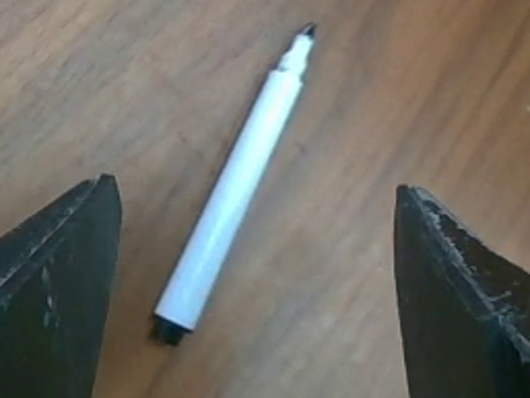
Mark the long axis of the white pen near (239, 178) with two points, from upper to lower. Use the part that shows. (312, 24) and (163, 342)
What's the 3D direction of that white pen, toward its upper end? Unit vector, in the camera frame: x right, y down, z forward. [0.41, -0.90, 0.16]
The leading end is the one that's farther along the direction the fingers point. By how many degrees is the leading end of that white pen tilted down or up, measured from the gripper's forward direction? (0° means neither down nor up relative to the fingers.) 22 degrees up
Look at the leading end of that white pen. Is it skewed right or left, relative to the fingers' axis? right
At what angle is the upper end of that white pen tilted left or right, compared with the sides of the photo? 25 degrees right
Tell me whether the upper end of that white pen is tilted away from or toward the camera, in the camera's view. away
